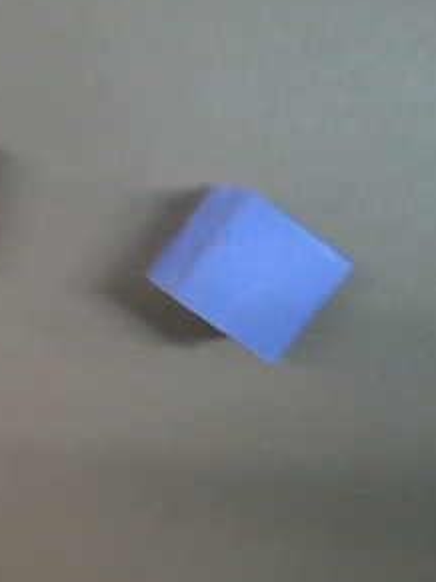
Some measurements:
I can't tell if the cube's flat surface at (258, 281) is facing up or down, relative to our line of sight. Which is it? down
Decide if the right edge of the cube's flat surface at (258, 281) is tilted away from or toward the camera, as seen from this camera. away from the camera
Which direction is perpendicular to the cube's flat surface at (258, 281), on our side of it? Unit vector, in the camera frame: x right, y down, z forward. [0.27, 0.17, -0.95]
